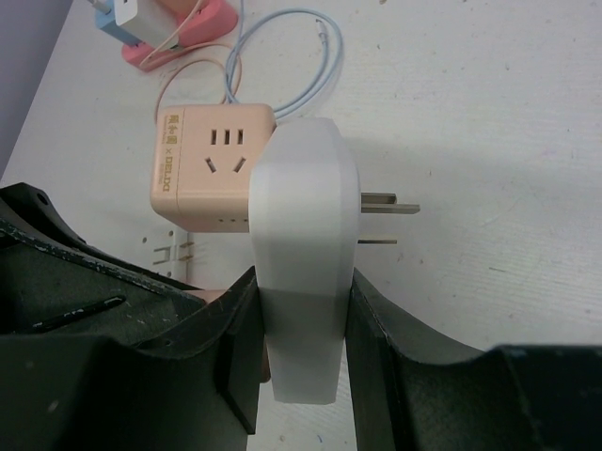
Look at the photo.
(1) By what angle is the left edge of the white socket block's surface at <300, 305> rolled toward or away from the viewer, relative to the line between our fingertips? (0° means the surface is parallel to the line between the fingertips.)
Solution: 1° toward the viewer
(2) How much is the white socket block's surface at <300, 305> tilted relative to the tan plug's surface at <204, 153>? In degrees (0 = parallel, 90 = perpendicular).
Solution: 50°
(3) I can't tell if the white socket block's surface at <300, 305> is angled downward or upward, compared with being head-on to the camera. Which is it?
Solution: downward
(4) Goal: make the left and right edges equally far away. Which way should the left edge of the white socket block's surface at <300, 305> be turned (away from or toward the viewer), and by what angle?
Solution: turn it 1° away from the viewer
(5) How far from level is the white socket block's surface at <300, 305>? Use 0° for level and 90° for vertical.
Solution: 58°
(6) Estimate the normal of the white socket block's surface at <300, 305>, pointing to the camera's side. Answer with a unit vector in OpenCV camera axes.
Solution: [0.01, 0.60, -0.80]
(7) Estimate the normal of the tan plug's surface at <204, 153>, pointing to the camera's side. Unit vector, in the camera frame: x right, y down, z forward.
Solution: [-0.08, -0.23, -0.97]
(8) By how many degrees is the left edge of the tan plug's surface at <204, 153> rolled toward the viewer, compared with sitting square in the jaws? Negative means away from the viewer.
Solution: -3
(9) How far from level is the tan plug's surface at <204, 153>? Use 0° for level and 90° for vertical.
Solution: 23°
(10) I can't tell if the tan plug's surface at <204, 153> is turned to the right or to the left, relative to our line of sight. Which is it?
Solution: to the left
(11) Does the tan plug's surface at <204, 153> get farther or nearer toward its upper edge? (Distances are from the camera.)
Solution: farther
